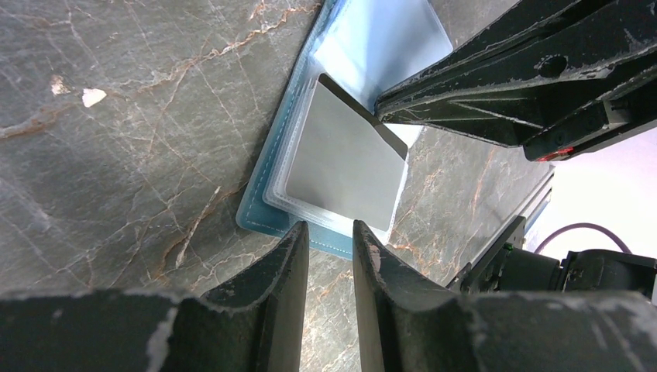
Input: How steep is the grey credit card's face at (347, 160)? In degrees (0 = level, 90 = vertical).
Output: 6°.
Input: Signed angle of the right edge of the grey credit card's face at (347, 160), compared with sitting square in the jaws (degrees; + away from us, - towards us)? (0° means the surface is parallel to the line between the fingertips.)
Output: 48
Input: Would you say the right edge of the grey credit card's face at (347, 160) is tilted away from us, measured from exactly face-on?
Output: Yes.
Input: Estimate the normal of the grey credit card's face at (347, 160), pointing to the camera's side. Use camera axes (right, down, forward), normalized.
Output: (0.73, 0.09, -0.67)
